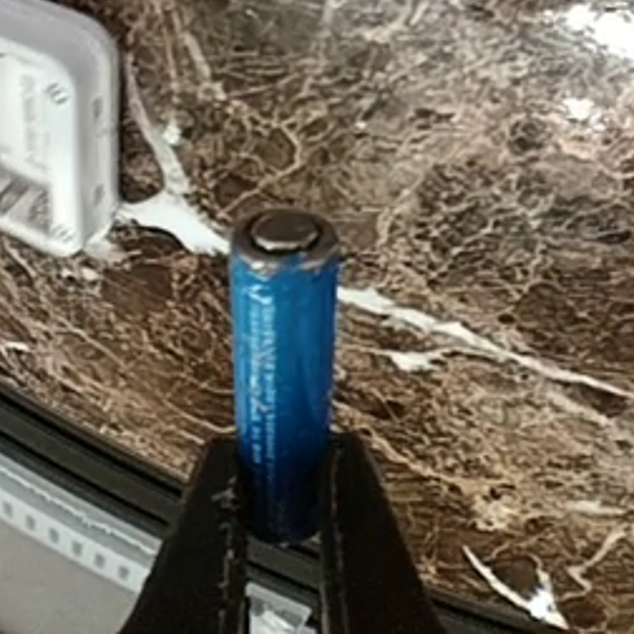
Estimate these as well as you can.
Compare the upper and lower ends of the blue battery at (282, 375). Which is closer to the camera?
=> The upper end
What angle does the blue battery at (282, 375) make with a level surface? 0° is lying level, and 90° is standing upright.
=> 12 degrees
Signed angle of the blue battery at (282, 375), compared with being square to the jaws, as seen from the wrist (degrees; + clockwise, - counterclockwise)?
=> 1
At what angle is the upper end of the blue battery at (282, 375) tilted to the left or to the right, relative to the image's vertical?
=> 0 degrees
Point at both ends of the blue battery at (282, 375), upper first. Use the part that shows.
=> (283, 210) and (281, 541)
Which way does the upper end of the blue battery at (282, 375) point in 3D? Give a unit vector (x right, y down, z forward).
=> [0.02, -0.80, -0.60]
